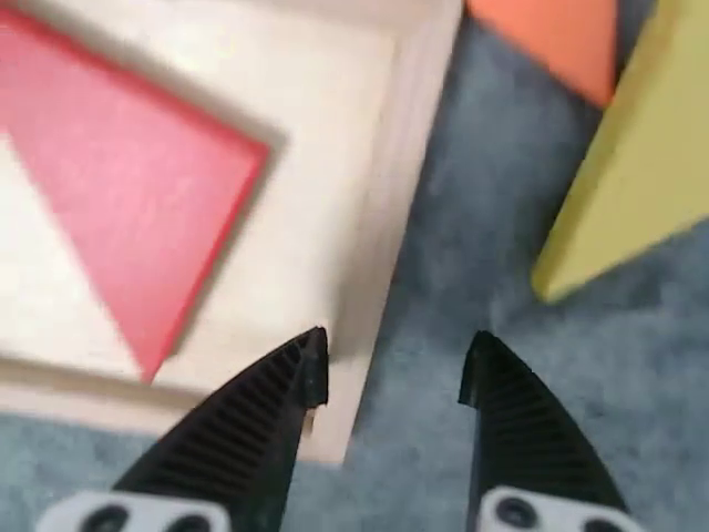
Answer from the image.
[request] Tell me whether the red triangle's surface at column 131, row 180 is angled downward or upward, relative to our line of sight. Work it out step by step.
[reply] Normal (right, down, forward): (-0.06, 0.43, -0.90)
Result: Down.
